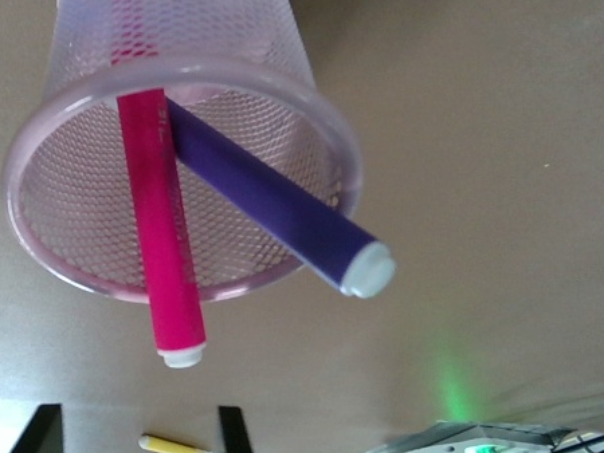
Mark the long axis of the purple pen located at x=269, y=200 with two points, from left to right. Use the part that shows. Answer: x=157, y=116 and x=384, y=287
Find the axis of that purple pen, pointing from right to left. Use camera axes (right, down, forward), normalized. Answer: x=-0.64, y=-0.50, z=0.58
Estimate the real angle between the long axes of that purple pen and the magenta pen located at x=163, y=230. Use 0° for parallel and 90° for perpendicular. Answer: 51 degrees
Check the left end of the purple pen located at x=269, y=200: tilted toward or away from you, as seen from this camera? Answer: away from me
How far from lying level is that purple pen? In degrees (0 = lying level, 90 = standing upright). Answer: 58 degrees
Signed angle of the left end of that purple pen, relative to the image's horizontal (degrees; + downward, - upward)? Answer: -37
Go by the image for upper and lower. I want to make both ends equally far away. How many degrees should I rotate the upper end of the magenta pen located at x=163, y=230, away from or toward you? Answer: turn it 5 degrees toward me
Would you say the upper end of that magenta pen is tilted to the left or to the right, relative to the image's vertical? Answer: to the left
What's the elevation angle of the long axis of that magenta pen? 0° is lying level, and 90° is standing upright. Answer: 56 degrees
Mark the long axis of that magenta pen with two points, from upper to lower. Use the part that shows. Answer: x=141, y=92 and x=184, y=367
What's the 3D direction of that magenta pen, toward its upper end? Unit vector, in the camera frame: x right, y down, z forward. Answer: x=-0.17, y=-0.99, z=0.04
